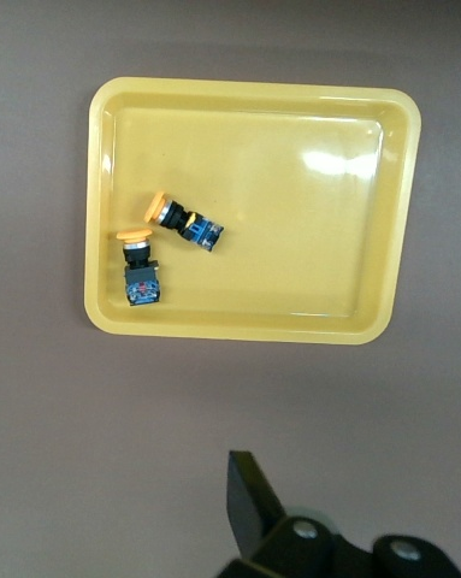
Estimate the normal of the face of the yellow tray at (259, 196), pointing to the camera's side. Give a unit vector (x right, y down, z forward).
x=0.19, y=0.19, z=-0.96
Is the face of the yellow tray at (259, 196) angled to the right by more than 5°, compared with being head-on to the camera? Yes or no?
yes
